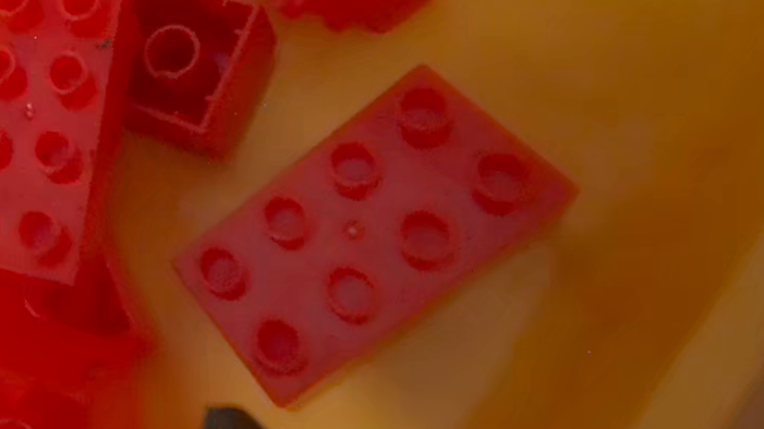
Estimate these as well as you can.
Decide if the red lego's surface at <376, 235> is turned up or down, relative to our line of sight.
Up.
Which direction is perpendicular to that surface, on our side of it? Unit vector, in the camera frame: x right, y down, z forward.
(-0.01, -0.23, -0.97)
